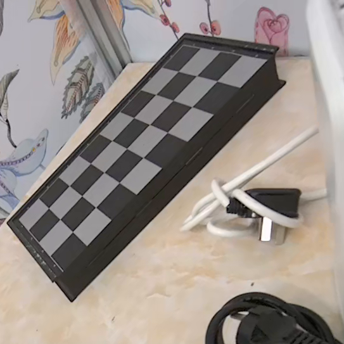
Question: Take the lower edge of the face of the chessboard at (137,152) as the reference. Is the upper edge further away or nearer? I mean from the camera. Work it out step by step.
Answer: Normal (right, down, forward): [-0.40, -0.72, -0.57]
Result: Further away

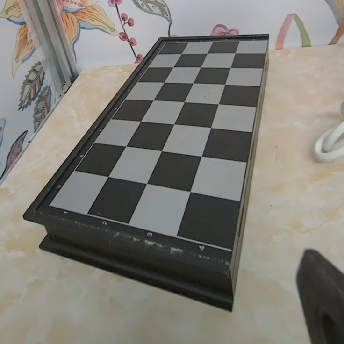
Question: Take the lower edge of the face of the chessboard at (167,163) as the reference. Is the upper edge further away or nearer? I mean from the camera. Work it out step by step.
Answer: Normal (right, down, forward): [-0.14, -0.70, -0.70]
Result: Further away

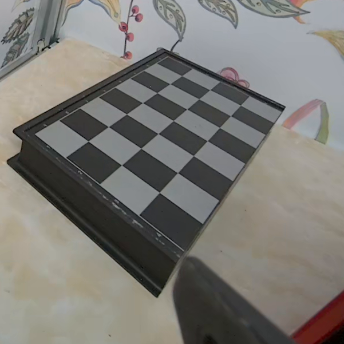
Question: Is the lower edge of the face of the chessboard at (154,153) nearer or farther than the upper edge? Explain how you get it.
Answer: Normal (right, down, forward): [0.37, -0.73, -0.58]
Result: Nearer

